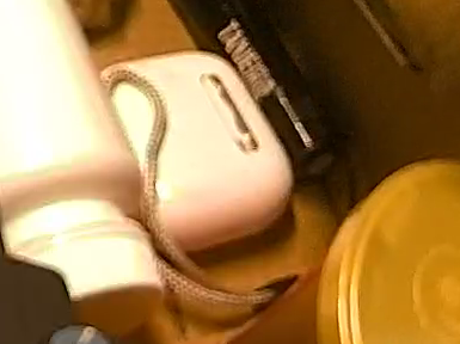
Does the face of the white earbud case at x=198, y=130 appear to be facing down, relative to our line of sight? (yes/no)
no
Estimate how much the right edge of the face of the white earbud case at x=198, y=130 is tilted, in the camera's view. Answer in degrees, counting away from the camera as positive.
17
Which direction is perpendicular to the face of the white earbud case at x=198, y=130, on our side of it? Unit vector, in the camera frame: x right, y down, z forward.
[0.27, -0.57, -0.78]
